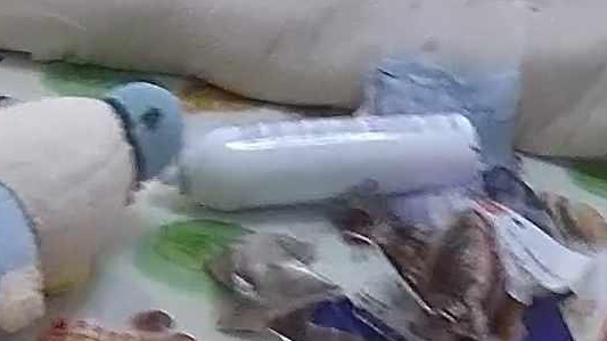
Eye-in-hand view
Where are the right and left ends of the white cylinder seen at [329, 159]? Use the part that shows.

[480, 145] and [180, 178]

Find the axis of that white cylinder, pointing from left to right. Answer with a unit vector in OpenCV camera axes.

(0.97, -0.11, 0.22)

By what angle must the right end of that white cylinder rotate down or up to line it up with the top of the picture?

turn it down by 6°

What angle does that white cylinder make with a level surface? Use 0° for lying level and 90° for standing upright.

11°

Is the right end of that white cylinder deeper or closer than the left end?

deeper

